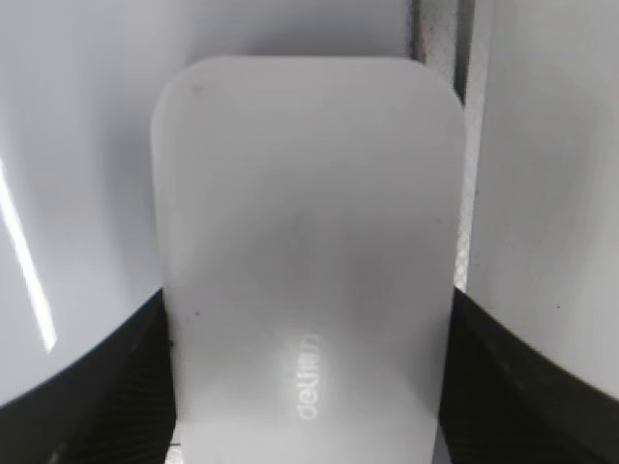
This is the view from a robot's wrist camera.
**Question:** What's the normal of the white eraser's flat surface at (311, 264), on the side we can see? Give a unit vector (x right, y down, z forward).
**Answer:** (0.02, 0.34, -0.94)

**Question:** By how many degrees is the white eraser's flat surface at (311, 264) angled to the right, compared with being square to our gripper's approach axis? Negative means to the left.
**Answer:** 0

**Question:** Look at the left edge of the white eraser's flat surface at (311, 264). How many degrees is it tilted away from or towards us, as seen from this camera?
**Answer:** towards by 2°

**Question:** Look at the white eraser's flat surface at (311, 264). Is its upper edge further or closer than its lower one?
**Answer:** closer

